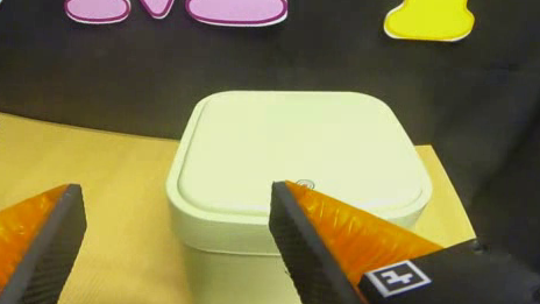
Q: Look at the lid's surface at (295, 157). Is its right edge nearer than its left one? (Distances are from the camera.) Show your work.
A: Normal (right, down, forward): x=0.08, y=-0.77, z=-0.63
Result: No
